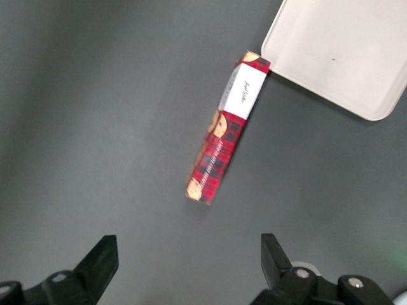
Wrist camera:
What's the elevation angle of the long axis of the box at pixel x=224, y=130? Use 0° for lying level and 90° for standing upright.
2 deg.
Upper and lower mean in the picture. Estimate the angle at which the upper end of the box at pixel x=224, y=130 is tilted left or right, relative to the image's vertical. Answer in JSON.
{"direction": "right", "degrees": 23}
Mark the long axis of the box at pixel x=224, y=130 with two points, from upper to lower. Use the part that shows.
x=257, y=54 and x=194, y=200
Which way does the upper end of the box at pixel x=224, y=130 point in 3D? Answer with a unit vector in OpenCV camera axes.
(0.39, -0.92, -0.11)
